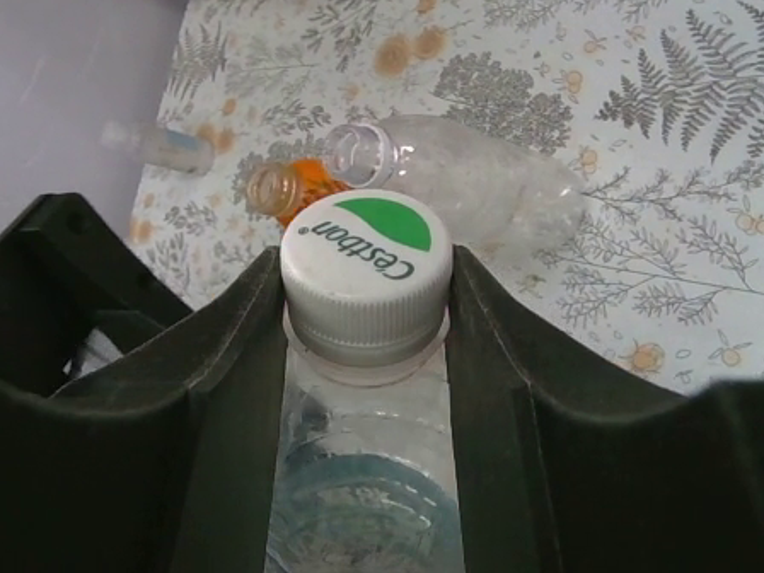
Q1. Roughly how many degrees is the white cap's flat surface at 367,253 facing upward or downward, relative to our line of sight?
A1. 46° up.

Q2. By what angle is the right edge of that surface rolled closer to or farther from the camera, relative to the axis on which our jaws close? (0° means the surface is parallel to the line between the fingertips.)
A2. 1° farther.

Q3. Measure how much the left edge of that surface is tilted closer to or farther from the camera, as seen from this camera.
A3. 0°.

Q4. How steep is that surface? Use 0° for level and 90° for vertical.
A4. 53°.

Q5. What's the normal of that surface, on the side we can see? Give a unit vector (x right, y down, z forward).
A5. (0.01, -0.68, -0.73)

